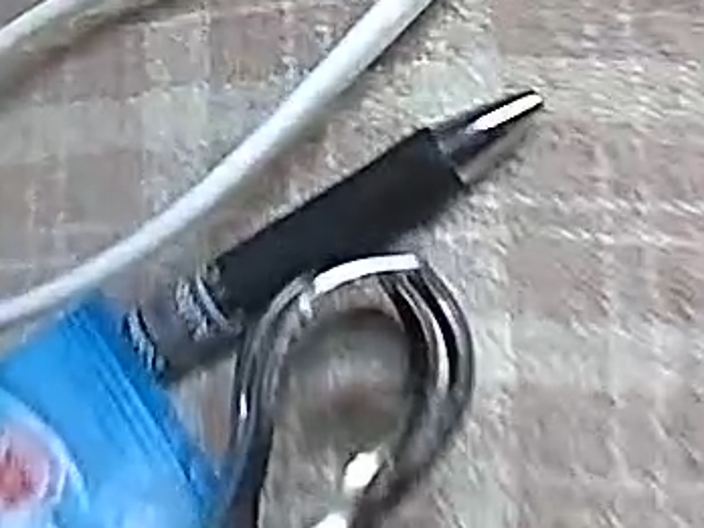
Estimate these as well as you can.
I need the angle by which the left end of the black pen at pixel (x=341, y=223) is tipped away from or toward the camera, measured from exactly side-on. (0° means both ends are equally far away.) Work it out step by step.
Ends: left (x=141, y=349); right (x=541, y=98)
Axis, right to left (right, down, forward): (-0.84, 0.52, 0.13)
Result: Away from the camera by 7°.
